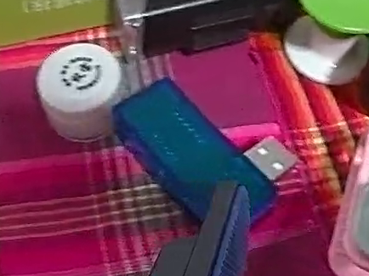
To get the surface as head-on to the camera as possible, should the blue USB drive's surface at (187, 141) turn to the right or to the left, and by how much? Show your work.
Normal (right, down, forward): (0.02, -0.51, -0.86)
Result: Turn it to the left by 1 degree
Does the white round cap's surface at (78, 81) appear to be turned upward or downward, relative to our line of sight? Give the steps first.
Normal (right, down, forward): (-0.01, -0.50, -0.87)
Result: Upward
